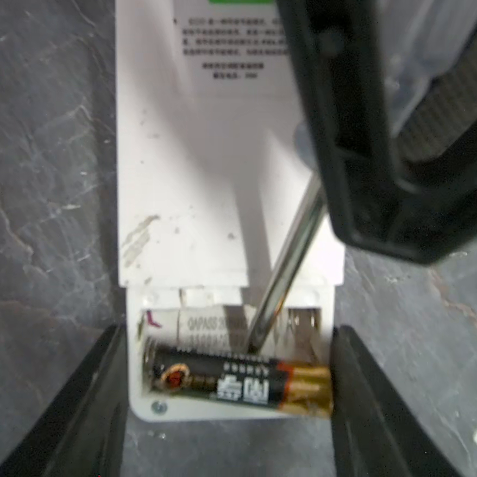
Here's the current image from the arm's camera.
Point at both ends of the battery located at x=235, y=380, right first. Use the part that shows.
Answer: x=332, y=394 and x=141, y=366
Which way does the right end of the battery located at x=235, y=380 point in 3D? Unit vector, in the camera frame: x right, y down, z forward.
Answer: [0.99, 0.10, -0.02]
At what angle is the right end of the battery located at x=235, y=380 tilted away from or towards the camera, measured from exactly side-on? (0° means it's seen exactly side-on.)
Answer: 0 deg
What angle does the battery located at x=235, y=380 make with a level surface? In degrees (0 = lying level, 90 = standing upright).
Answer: 8 deg
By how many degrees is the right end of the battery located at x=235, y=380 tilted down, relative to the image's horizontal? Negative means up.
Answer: 8
